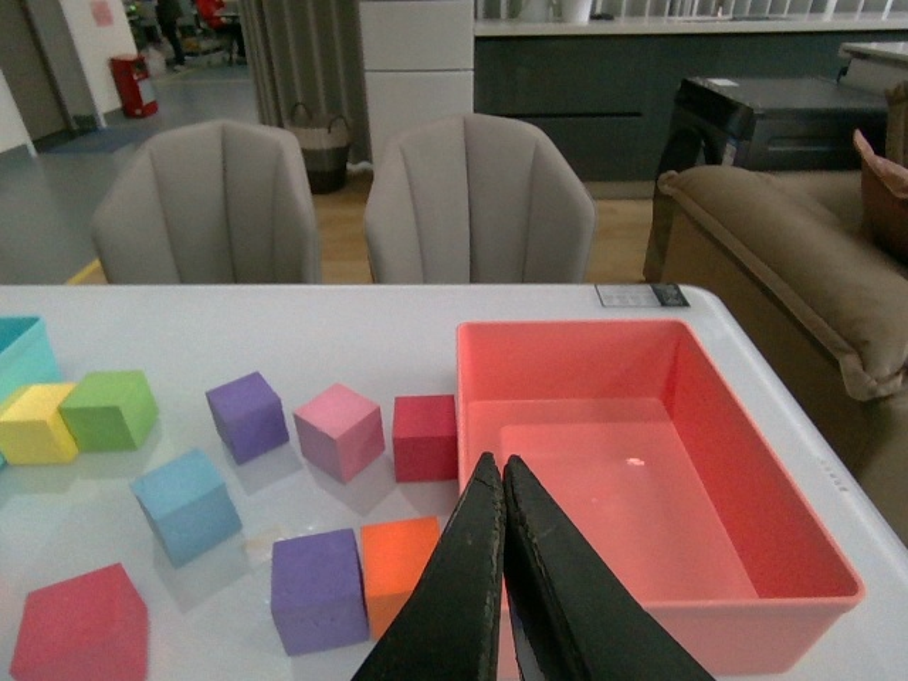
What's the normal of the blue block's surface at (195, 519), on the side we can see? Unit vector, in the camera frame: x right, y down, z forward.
[0.68, 0.38, -0.63]

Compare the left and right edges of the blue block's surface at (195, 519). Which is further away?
the right edge

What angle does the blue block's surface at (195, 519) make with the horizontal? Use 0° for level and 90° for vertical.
89 degrees

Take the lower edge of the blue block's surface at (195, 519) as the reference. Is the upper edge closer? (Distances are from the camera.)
yes

